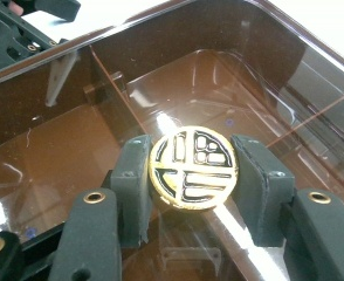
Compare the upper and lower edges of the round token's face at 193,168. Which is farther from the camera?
upper
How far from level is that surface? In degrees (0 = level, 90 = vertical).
7 degrees
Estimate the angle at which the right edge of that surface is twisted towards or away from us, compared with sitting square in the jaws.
towards by 4 degrees
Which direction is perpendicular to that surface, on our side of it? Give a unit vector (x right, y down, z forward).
x=-0.06, y=-0.37, z=-0.93
